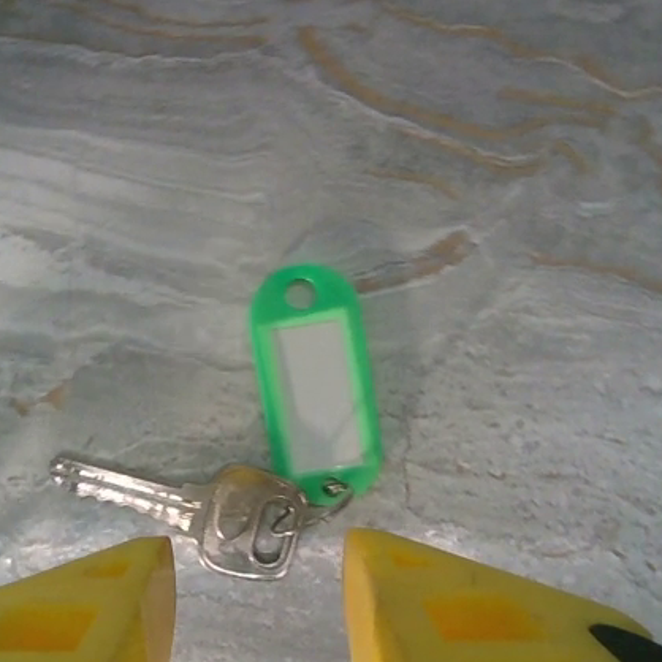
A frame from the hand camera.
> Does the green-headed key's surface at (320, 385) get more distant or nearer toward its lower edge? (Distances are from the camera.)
more distant
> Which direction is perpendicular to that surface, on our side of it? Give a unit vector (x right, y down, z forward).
x=0.02, y=0.10, z=-0.99
